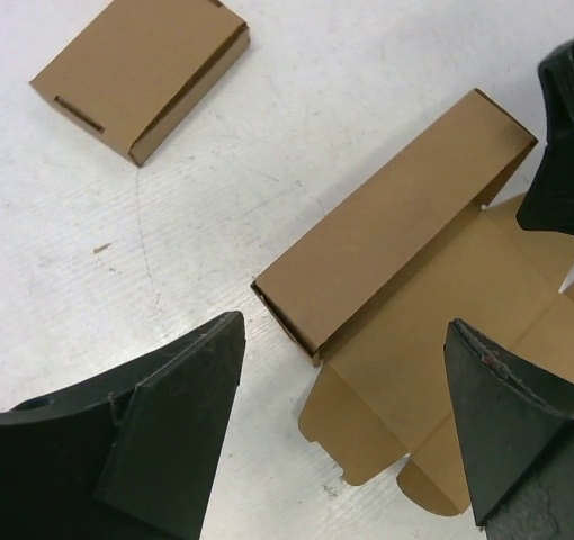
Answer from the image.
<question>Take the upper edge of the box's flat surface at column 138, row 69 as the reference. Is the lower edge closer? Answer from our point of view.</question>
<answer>yep</answer>
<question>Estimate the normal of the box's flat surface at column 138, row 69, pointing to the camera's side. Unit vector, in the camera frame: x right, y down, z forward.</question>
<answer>(-0.01, -0.17, -0.98)</answer>
